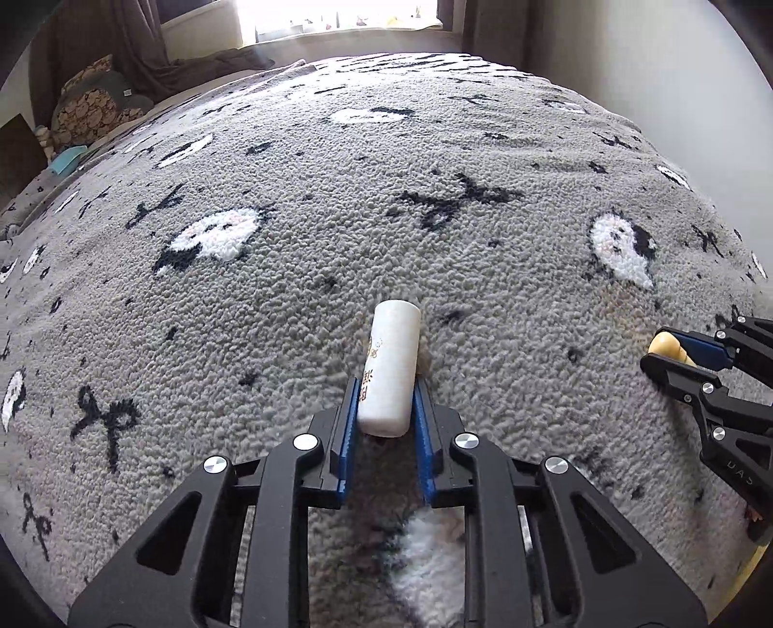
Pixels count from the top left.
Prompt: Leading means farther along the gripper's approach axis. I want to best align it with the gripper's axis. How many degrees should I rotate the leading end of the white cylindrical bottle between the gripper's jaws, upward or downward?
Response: turn it 39° down

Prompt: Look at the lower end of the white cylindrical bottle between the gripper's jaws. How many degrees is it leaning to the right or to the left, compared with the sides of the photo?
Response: 8° left

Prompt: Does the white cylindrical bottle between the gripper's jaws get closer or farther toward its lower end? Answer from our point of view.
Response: closer

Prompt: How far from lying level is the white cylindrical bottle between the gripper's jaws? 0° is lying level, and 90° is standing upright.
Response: 2°

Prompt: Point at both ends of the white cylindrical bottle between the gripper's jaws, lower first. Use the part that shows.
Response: column 380, row 436 and column 398, row 300

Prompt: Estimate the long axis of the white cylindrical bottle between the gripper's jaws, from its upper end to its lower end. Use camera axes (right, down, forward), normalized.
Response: [-0.12, 0.81, -0.57]

